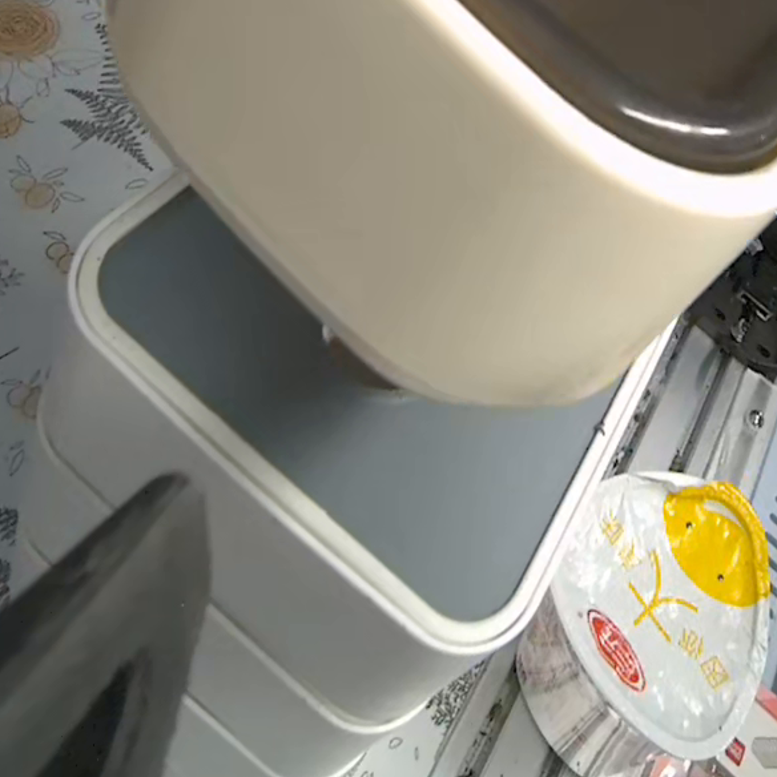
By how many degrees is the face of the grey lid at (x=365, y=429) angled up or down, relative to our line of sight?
22° up
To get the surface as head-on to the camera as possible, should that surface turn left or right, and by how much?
turn it 17° left
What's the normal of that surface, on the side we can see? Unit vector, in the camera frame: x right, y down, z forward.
x=0.29, y=-0.39, z=-0.87
